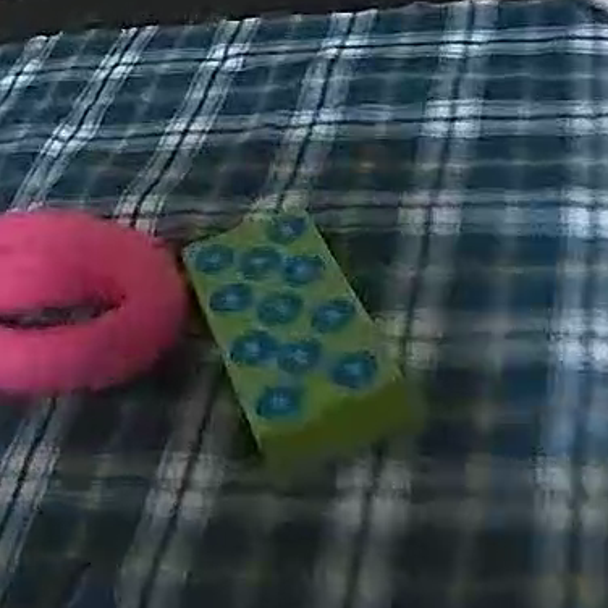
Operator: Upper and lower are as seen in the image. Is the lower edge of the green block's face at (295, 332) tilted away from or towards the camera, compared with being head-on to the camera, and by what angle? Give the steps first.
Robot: Normal (right, down, forward): x=-0.22, y=-0.67, z=-0.71
Result: 42 degrees towards
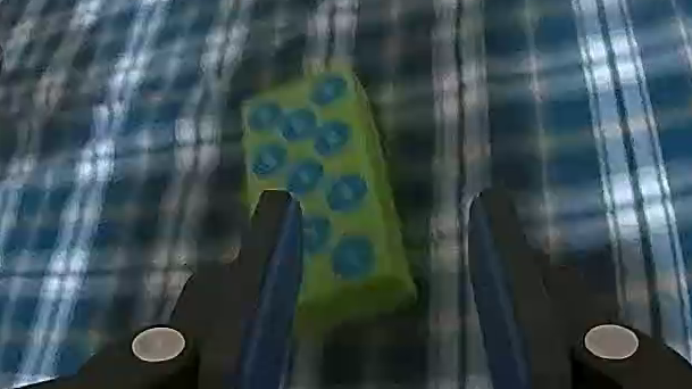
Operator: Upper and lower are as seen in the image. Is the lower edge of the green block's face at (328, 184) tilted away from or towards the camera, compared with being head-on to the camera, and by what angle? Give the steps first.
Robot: Normal (right, down, forward): x=-0.39, y=-0.45, z=-0.80
Result: 30 degrees towards
